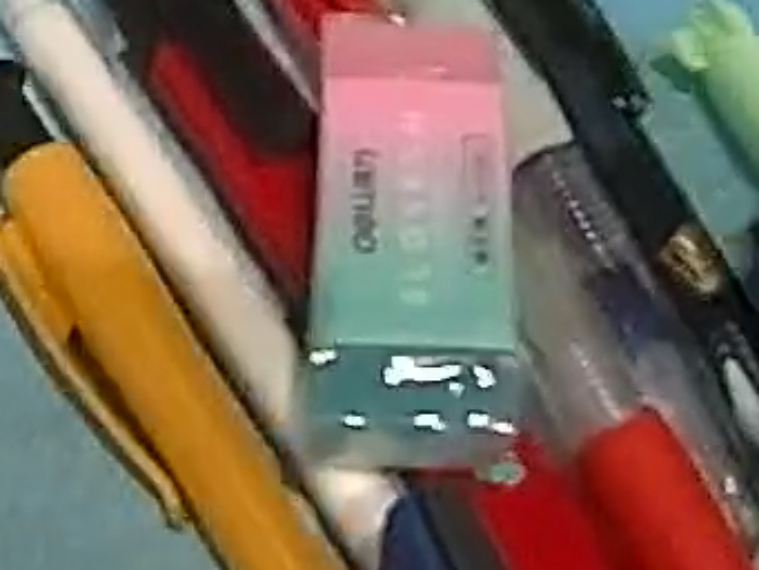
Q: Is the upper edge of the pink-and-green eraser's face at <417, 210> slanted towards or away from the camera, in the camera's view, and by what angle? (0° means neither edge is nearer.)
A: Away by 33°
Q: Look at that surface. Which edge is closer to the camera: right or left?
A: Left
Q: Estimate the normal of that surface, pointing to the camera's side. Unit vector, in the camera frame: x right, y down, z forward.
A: (0.11, -0.49, -0.86)
